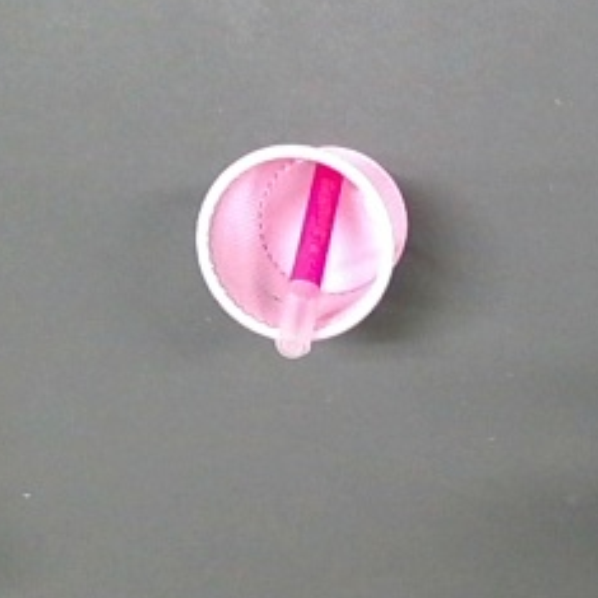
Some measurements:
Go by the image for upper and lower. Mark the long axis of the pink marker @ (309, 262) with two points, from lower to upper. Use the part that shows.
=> (289, 358) and (330, 166)
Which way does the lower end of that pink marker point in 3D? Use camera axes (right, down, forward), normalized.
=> [-0.17, 0.78, -0.61]
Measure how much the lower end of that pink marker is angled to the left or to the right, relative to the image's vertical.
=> 12 degrees left
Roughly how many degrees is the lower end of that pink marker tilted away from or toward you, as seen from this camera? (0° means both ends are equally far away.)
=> 40 degrees toward
